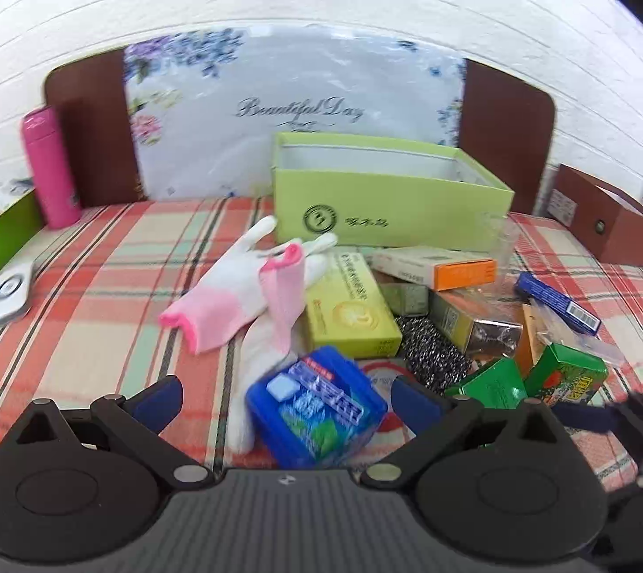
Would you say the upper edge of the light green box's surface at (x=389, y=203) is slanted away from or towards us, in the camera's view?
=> Towards.
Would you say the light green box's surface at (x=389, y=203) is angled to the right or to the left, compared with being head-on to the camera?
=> Right.
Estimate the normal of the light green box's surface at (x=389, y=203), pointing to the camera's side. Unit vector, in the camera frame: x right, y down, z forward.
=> x=0.08, y=0.66, z=-0.75
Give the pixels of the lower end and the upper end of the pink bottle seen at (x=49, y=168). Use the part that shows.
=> (x=66, y=226) and (x=37, y=109)
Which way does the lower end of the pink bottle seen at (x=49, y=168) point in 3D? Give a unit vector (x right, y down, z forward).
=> x=-0.10, y=0.77, z=0.63
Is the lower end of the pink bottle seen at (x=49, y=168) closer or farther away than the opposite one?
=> Farther away.
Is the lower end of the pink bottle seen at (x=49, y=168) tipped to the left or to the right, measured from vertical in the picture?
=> Right.
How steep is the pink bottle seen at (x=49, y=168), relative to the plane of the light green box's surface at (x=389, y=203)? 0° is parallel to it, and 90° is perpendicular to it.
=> 1°.
